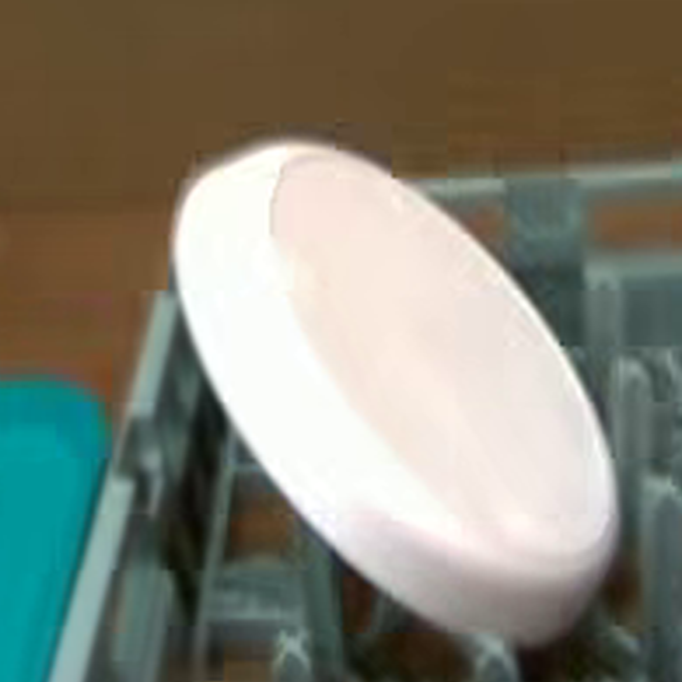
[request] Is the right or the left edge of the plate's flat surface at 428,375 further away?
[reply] the right edge
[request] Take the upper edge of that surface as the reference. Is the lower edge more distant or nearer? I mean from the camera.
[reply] nearer
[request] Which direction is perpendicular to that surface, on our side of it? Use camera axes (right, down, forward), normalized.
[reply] x=0.67, y=-0.55, z=-0.50
